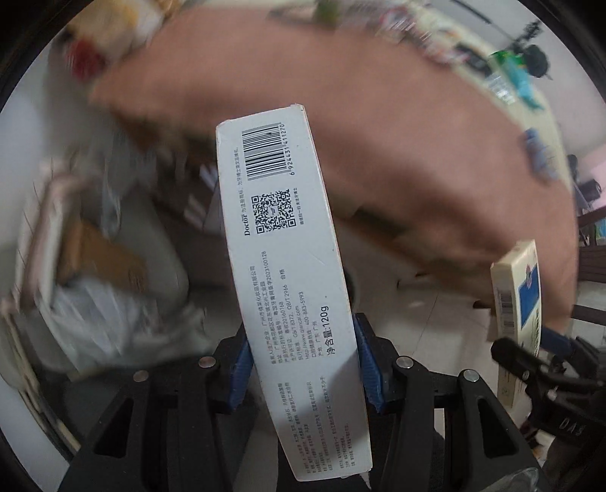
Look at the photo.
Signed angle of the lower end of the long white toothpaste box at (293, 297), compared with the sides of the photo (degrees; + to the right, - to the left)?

11

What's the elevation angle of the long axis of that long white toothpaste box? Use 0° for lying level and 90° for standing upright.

3 degrees

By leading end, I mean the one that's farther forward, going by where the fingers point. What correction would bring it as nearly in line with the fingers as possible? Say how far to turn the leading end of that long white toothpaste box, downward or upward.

turn it 71 degrees downward

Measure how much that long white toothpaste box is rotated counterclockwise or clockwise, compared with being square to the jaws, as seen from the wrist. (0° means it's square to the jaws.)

12 degrees counterclockwise

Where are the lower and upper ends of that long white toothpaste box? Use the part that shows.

(334, 479) and (260, 110)

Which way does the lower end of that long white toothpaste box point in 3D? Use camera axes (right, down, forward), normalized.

[0.19, 0.98, -0.11]

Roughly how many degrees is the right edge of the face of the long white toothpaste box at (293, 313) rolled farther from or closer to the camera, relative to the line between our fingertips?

1 degree farther from the camera

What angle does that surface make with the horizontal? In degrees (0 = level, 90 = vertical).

3 degrees

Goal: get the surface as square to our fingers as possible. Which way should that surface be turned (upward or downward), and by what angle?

turn it 19 degrees downward

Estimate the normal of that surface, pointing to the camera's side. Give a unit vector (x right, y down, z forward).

[0.02, -0.12, -0.99]

